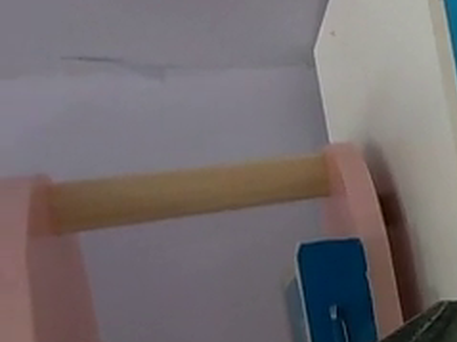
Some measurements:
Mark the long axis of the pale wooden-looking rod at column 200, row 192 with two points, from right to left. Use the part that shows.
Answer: column 328, row 176 and column 50, row 210
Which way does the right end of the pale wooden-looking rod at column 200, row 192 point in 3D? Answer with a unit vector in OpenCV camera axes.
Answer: [0.99, -0.13, 0.10]
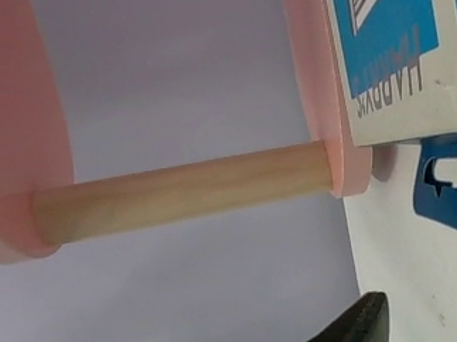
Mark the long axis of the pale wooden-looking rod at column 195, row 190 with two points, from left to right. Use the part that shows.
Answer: column 36, row 223 and column 328, row 162
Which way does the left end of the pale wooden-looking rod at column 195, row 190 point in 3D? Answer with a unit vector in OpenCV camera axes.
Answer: [-0.97, 0.23, 0.04]
